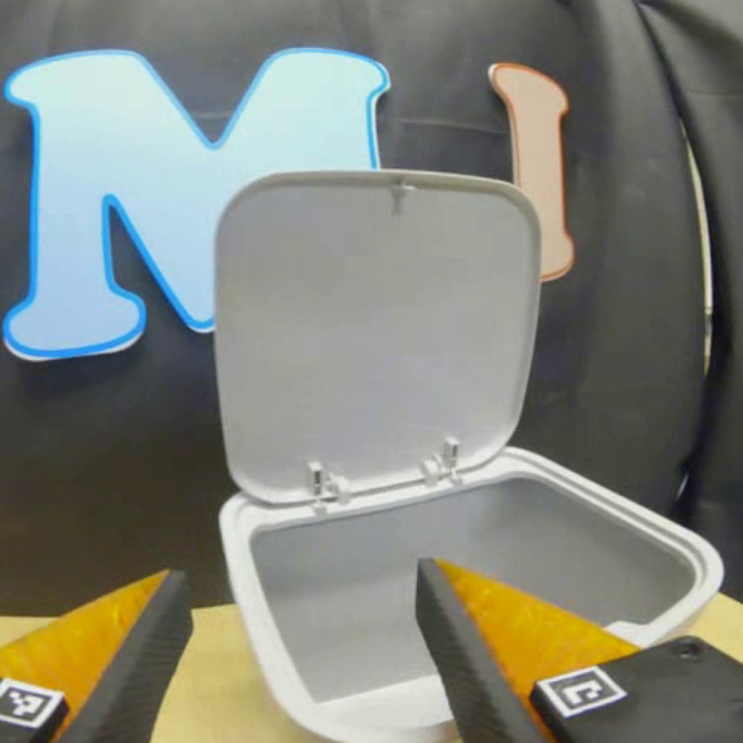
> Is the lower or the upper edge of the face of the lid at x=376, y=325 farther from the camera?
The lower edge
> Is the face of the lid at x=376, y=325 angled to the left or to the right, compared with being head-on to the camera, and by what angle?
26 degrees to the right
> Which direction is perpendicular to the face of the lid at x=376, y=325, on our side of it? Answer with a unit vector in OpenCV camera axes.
[0.41, 0.30, -0.86]
